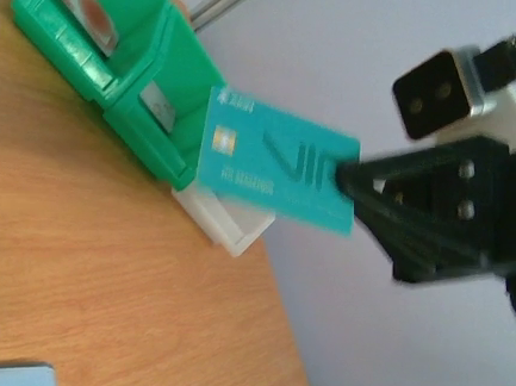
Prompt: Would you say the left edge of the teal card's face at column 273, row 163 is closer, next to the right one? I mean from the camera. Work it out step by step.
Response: Normal (right, down, forward): (0.50, -0.29, -0.82)
Result: yes

